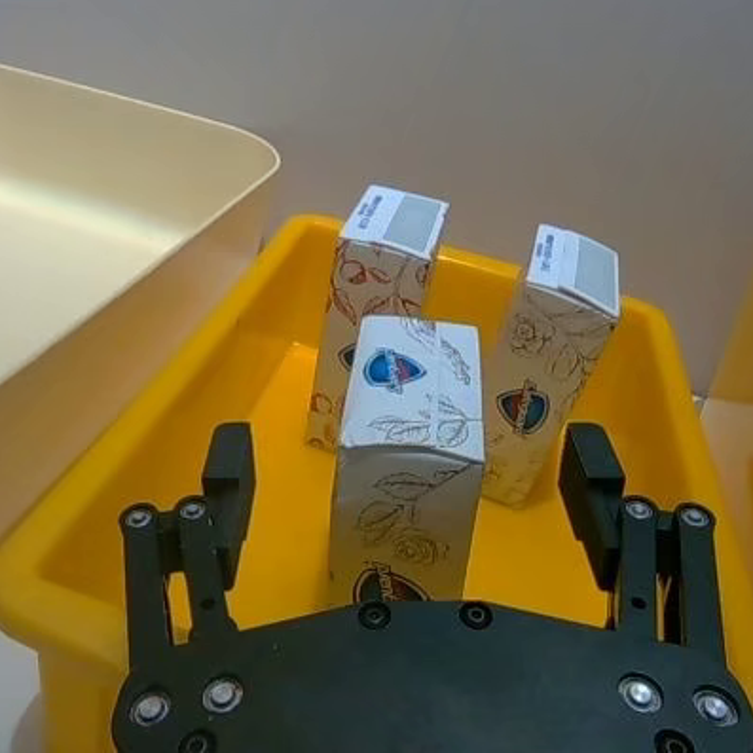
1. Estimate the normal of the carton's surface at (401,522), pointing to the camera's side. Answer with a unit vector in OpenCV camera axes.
[-0.07, 0.55, -0.83]
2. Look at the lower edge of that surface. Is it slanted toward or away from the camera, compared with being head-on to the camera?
away
